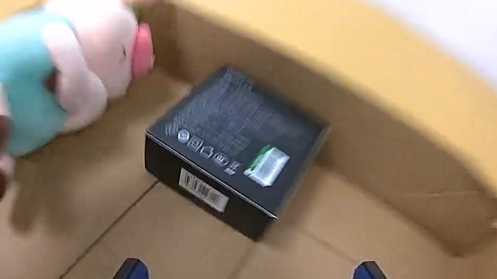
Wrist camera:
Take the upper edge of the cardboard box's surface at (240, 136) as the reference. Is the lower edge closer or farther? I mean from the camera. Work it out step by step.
Normal (right, down, forward): x=0.24, y=-0.66, z=-0.72
Result: closer
